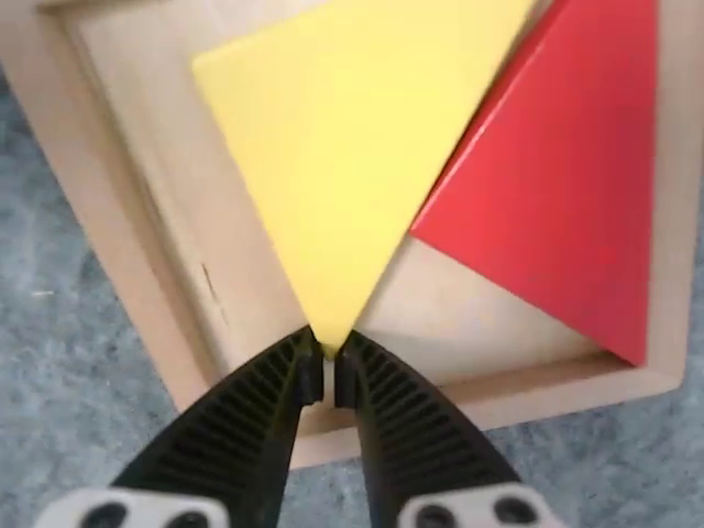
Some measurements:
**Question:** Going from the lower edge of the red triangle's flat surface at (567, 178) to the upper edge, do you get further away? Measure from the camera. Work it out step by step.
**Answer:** Normal (right, down, forward): (0.06, 0.40, -0.92)
Result: No.

